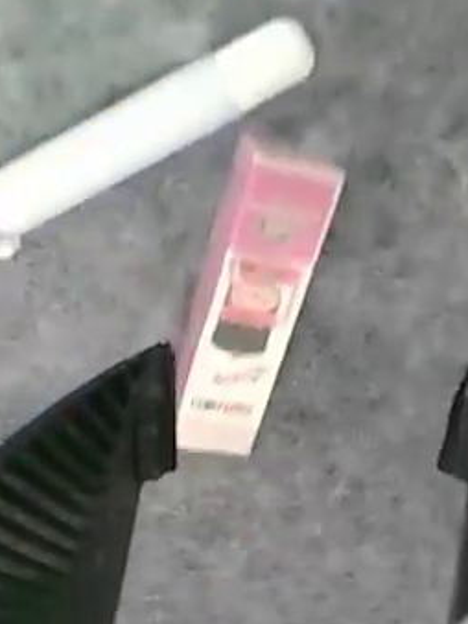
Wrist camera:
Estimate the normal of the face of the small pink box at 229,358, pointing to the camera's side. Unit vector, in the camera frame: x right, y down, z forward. [0.08, 0.56, -0.83]
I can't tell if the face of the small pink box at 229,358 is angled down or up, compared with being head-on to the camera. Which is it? down
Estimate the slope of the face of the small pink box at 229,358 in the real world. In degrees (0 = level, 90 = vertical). 10 degrees
